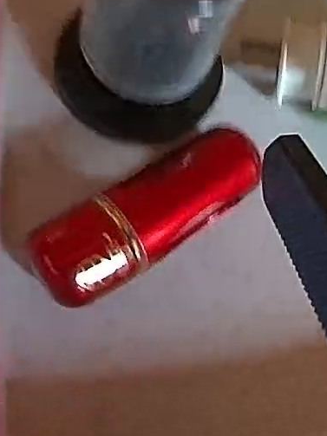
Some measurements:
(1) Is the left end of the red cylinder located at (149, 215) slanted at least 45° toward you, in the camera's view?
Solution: Nope.
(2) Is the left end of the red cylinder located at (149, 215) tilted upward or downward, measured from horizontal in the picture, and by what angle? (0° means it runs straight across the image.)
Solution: 34° downward.
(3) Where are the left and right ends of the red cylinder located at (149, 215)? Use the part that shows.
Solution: (42, 282) and (251, 141)
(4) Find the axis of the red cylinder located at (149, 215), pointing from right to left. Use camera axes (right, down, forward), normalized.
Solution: x=-0.76, y=0.54, z=-0.35
